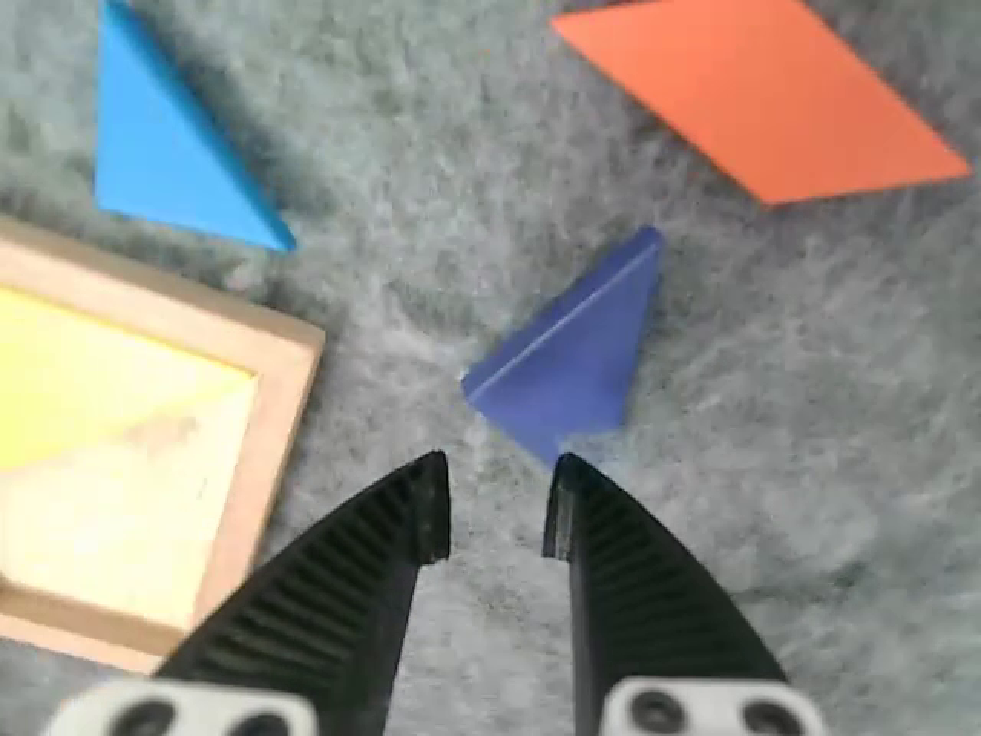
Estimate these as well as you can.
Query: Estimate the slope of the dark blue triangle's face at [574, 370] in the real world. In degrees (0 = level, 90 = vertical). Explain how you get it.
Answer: Normal (right, down, forward): (0.07, 0.60, -0.80)
Up: (-0.04, 0.50, -0.87)
Result: 9°
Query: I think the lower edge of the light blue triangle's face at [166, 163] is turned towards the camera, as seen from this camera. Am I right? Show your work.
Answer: Normal (right, down, forward): (-0.01, 0.42, -0.91)
Result: no
